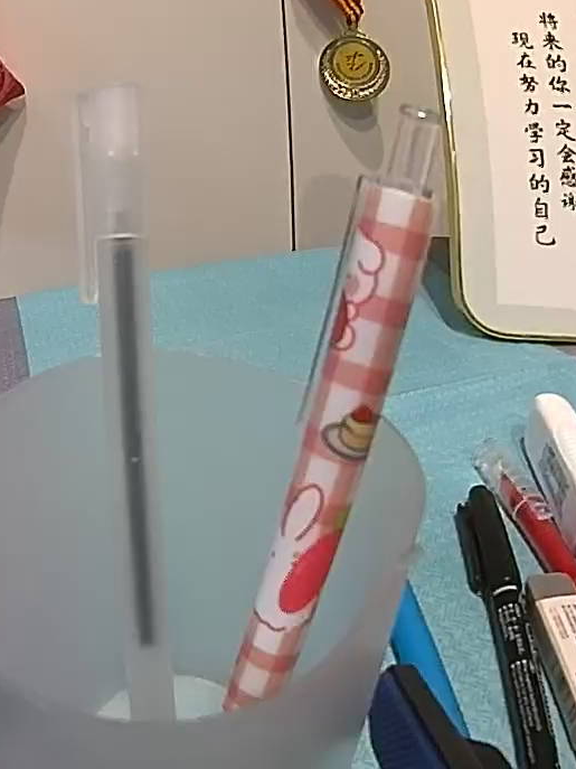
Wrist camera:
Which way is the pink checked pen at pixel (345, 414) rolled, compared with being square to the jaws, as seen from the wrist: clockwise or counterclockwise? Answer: CW
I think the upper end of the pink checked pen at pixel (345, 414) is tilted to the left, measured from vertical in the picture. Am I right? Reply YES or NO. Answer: NO
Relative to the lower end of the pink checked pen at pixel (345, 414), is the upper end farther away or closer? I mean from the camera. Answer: closer
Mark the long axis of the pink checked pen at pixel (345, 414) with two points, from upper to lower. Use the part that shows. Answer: (420, 109) and (248, 715)
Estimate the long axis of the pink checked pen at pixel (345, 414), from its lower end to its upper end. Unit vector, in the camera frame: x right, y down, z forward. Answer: [0.25, -0.94, -0.22]
